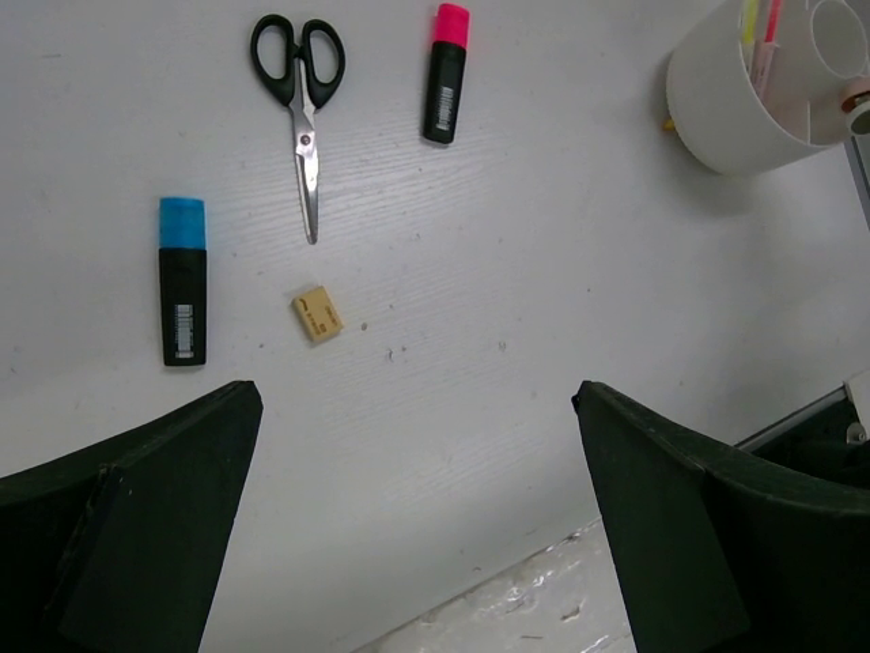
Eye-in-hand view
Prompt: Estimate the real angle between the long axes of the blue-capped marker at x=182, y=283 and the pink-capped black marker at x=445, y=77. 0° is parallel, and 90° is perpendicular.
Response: 10 degrees

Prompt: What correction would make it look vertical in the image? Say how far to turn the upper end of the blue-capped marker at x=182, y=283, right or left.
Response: Turn it 1 degree right

